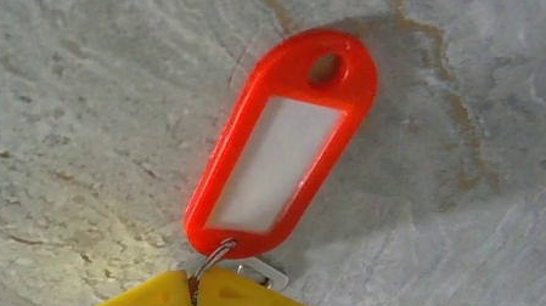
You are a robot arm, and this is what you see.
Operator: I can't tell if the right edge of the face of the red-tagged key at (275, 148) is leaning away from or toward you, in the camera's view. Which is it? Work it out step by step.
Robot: Normal (right, down, forward): [0.31, 0.66, -0.69]
Result: Away.
